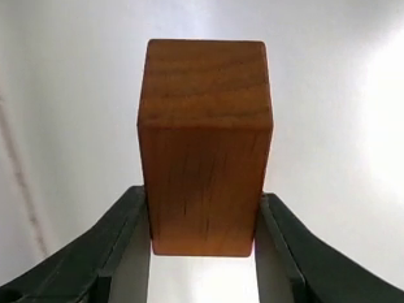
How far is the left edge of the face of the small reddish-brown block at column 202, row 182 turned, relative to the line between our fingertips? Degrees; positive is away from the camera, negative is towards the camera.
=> 2
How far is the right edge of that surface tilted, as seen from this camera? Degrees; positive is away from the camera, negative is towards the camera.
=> -4
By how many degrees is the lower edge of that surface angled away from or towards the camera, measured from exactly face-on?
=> away by 53 degrees
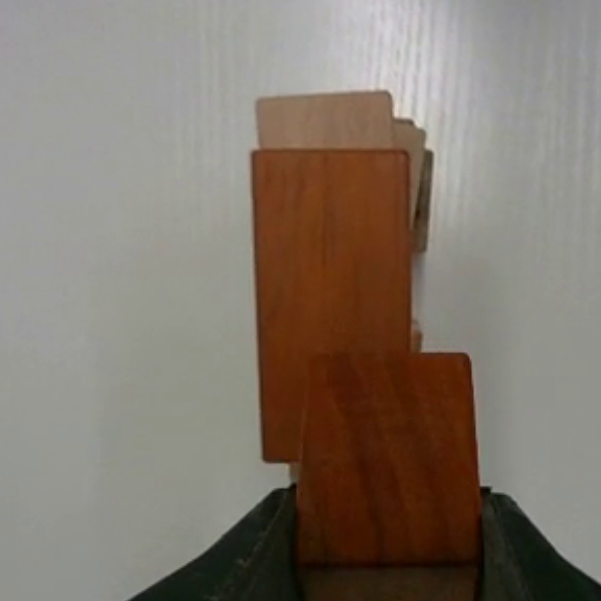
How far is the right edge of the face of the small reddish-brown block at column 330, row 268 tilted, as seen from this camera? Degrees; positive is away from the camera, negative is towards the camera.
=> -4
